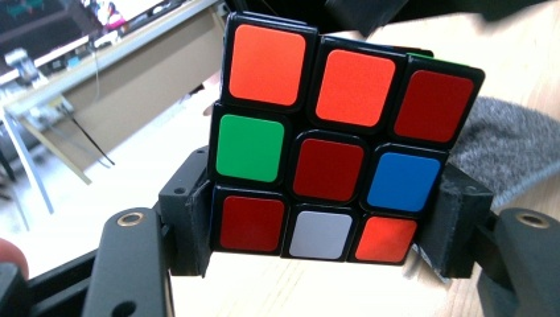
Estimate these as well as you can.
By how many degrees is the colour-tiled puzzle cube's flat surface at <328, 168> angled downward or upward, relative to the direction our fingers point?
2 deg down

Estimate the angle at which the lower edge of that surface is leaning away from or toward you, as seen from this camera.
22 deg away

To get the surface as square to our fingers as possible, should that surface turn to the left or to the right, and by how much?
Turn it 1 deg right

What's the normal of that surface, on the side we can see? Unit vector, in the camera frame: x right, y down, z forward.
[-0.02, 0.34, -0.94]

